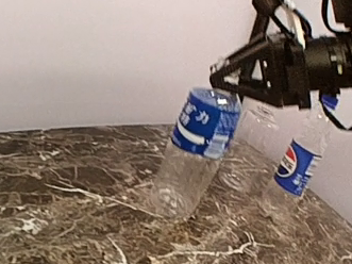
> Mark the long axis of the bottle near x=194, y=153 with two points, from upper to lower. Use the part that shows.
x=222, y=88 and x=163, y=217
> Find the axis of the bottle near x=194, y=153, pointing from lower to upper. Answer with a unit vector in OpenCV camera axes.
x=0.34, y=-0.82, z=-0.46
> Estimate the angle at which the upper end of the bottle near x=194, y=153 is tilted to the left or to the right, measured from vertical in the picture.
24° to the right.
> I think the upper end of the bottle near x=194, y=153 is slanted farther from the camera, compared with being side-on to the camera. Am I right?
No.
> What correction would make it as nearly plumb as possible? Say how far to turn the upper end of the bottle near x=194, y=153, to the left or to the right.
Turn it 3° to the left.
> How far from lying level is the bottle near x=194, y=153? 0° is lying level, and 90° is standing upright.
81°.
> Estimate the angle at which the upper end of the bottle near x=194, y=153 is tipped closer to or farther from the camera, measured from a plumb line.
8° closer to the camera.
